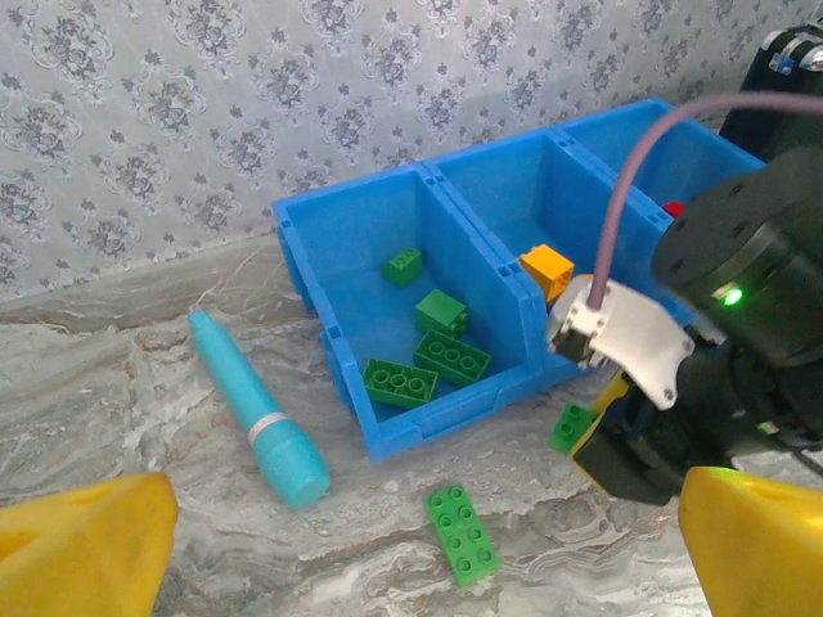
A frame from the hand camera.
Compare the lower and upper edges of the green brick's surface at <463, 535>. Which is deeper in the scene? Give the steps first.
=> Normal (right, down, forward): (-0.04, -0.66, -0.75)
Result: the upper edge
